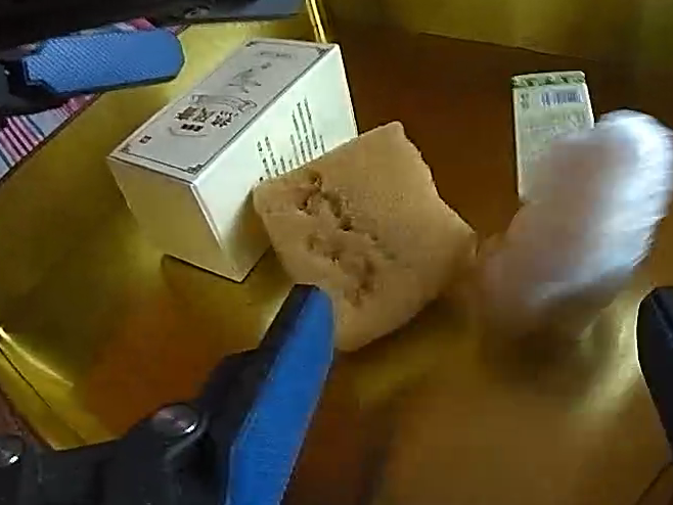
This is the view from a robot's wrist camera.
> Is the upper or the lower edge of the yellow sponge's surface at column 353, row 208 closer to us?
Lower.
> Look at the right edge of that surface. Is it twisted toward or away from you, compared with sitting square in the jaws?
Toward.
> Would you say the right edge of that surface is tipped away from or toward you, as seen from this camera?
Toward.
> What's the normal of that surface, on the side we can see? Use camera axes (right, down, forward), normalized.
x=-0.33, y=-0.54, z=-0.77
